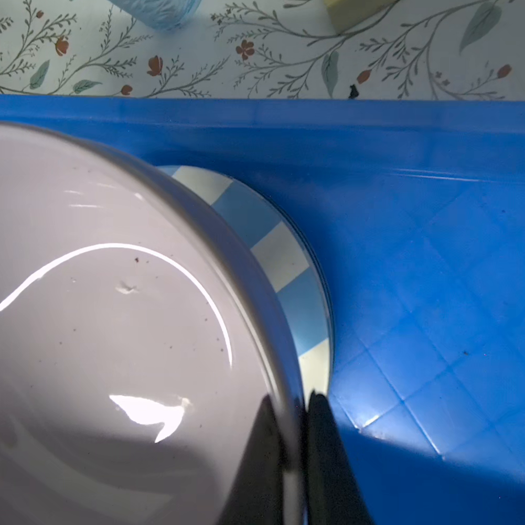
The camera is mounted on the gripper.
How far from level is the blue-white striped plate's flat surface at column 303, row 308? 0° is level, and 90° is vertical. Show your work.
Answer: Normal (right, down, forward): x=-0.36, y=0.08, z=-0.93
Up: x=-0.38, y=0.07, z=-0.92
Result: 1 deg.
